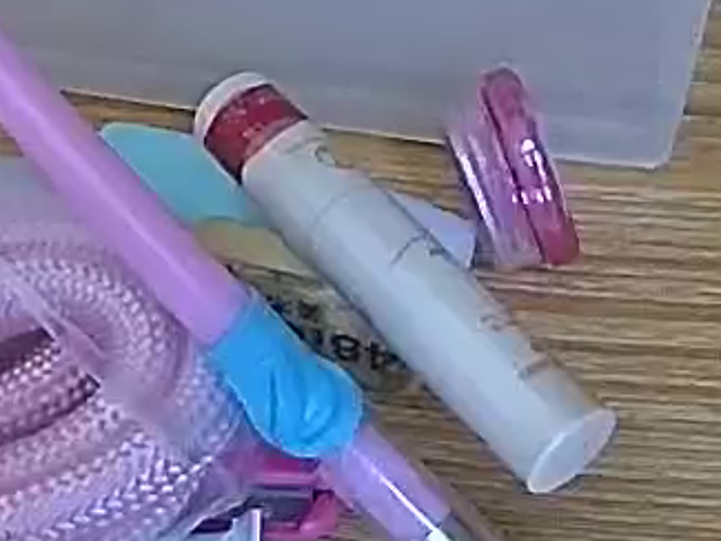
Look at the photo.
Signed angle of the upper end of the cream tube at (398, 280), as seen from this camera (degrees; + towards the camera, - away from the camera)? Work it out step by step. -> Ends: upper (213, 88); lower (584, 469)
Axis, lower to upper (right, down, forward): (-0.61, -0.65, 0.45)
Result: -27
